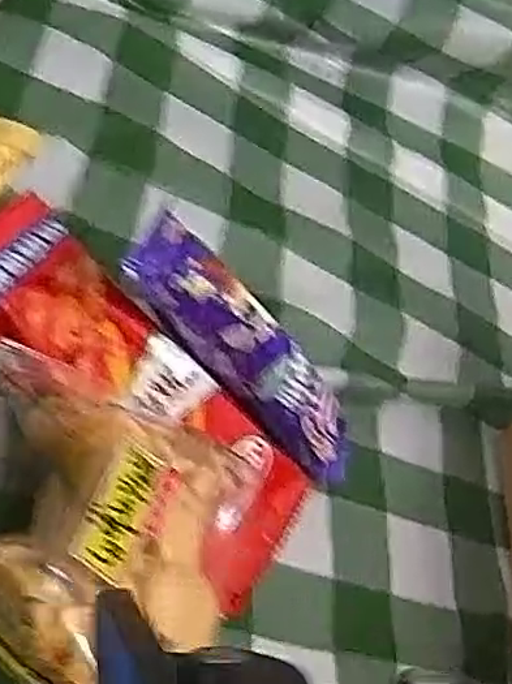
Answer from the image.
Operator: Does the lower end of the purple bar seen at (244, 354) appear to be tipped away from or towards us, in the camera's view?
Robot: Away
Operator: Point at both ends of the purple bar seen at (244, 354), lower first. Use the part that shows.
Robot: (353, 472) and (133, 238)
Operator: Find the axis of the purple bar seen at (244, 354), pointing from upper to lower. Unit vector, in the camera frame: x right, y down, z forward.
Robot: x=0.60, y=0.64, z=0.49
